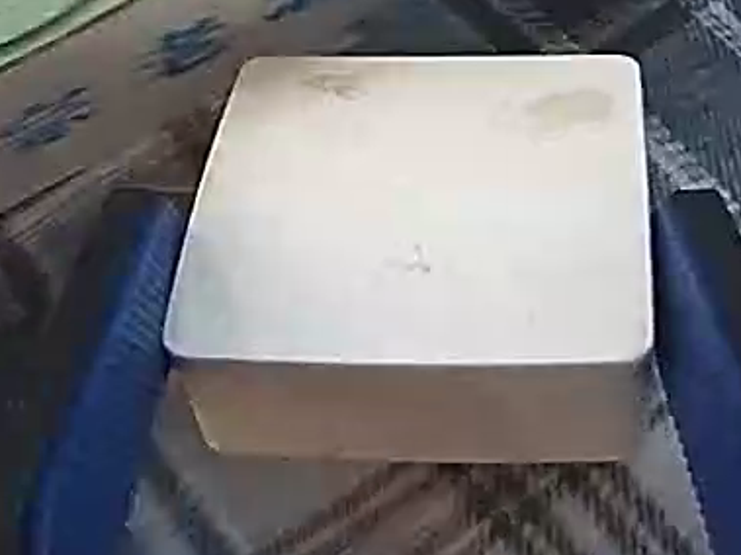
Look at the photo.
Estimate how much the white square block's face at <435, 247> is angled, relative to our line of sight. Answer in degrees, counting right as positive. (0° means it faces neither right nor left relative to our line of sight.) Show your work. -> Normal (right, down, forward): x=-0.08, y=-0.42, z=-0.91
Result: -2
